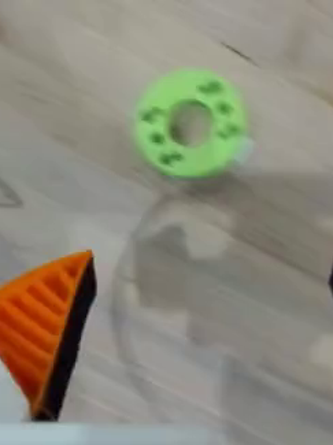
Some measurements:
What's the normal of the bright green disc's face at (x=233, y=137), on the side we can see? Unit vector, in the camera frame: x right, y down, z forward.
[-0.07, 0.04, -1.00]
